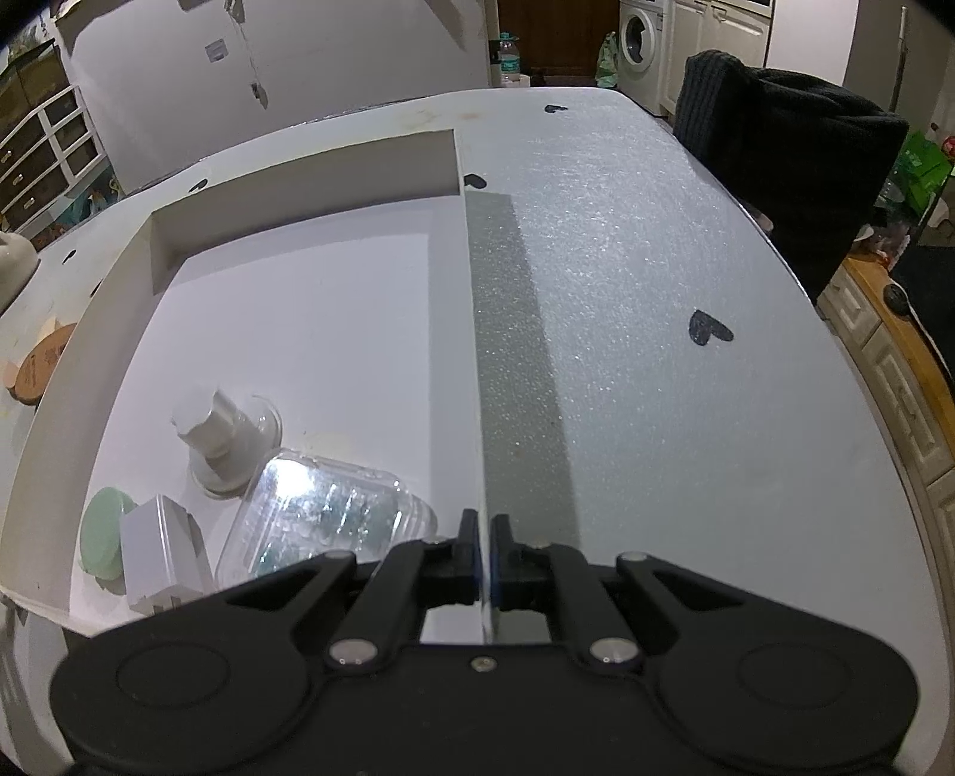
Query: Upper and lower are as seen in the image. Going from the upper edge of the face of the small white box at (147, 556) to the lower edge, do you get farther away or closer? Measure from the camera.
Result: closer
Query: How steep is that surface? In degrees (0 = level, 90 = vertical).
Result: 0 degrees
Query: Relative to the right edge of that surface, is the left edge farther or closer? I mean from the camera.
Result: farther
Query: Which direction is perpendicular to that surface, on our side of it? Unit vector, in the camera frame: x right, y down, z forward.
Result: x=-0.09, y=-0.58, z=-0.81
